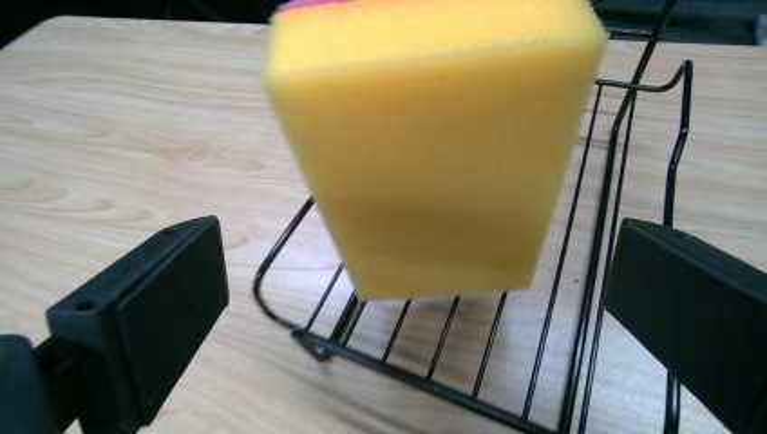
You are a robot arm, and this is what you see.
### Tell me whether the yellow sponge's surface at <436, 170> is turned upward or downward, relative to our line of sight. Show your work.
Normal (right, down, forward): [0.02, 0.79, -0.61]
Result: down

